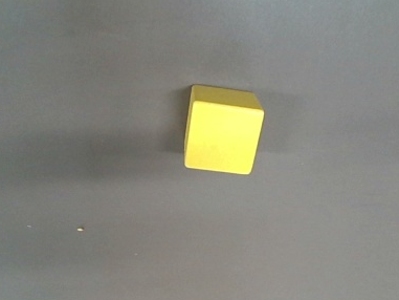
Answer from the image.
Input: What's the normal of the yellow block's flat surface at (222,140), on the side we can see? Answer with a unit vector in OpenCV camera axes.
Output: x=0.00, y=0.36, z=-0.93
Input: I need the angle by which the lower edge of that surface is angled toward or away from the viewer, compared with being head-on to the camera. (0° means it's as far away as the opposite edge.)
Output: 20° away from the viewer
